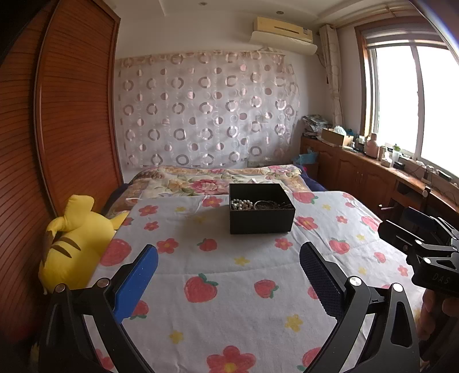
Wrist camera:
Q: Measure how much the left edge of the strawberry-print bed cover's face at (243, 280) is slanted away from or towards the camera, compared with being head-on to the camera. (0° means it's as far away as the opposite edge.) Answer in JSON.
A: {"direction": "towards", "degrees": 4}
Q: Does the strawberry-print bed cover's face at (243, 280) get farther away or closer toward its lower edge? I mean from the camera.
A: Closer
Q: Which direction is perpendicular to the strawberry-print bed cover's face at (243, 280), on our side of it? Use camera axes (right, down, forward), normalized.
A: (0.00, -0.91, -0.41)
